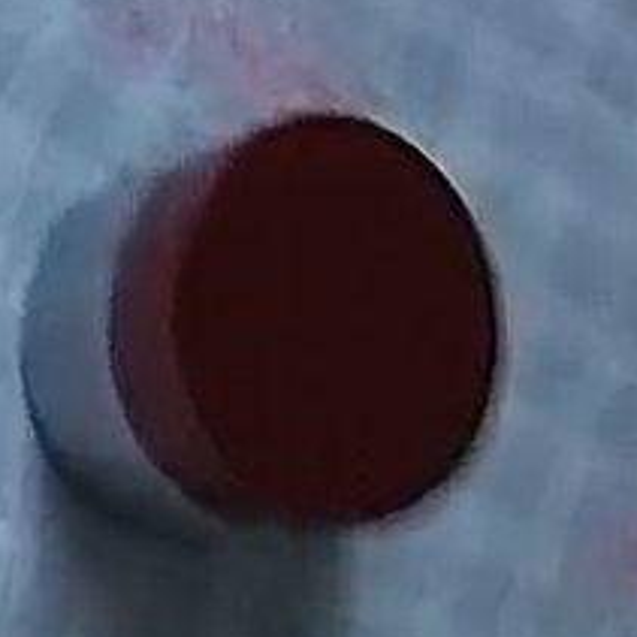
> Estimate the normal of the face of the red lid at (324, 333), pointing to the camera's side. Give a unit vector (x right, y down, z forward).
(0.55, -0.11, -0.83)
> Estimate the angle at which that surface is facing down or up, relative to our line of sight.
7 deg up
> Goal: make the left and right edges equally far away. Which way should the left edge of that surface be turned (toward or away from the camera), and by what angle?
turn it 34 deg away from the camera
